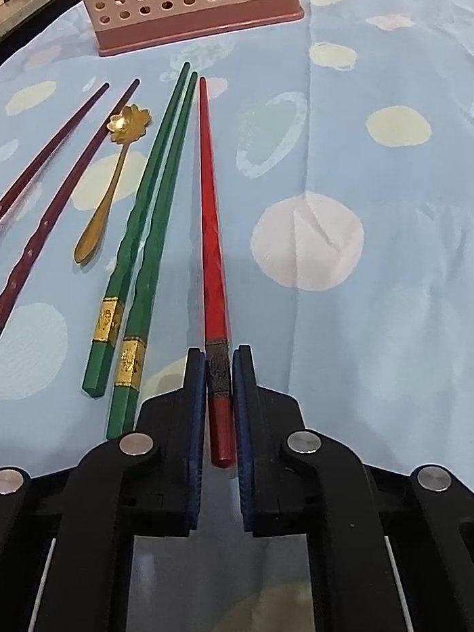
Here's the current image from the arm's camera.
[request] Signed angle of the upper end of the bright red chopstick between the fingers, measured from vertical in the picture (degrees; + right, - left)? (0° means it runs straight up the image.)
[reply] -3
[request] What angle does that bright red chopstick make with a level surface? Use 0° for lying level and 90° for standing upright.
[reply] 4 degrees
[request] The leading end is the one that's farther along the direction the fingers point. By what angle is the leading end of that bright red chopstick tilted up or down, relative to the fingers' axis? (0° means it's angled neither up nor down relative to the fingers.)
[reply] up by 32 degrees
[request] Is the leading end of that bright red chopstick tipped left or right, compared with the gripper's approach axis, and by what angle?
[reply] left by 4 degrees
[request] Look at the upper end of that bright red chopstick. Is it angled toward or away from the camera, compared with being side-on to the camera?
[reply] away
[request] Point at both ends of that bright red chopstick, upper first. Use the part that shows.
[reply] x=202, y=78 and x=225, y=468
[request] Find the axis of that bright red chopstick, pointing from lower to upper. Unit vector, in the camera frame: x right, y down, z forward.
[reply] x=-0.08, y=-0.82, z=0.57
